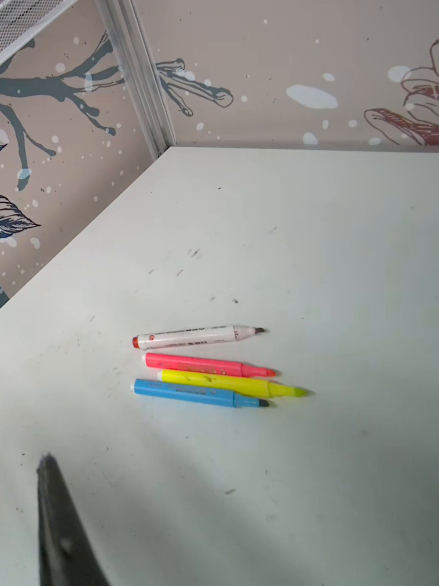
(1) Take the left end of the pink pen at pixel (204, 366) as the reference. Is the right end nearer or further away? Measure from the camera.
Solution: Nearer
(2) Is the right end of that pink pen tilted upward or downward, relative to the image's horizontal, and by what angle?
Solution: Down by 6 deg
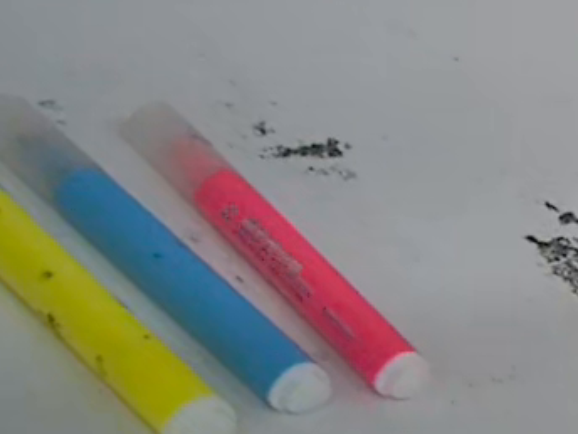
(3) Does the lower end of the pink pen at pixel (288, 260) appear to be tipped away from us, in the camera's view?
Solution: No
